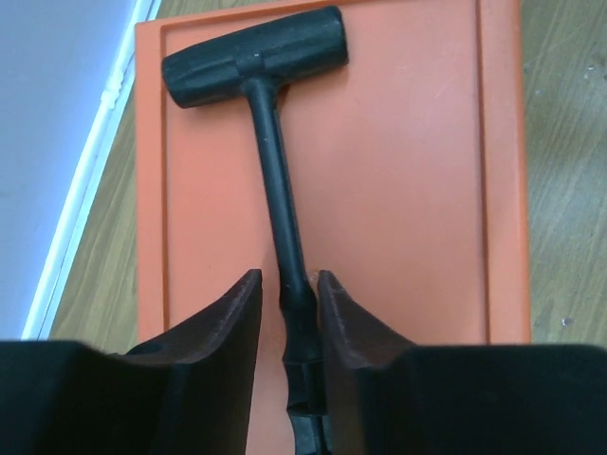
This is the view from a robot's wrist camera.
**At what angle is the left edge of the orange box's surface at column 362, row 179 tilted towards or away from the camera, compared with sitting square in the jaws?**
away by 11 degrees

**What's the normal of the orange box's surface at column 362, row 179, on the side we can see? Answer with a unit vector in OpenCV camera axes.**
x=-0.21, y=-0.02, z=-0.98

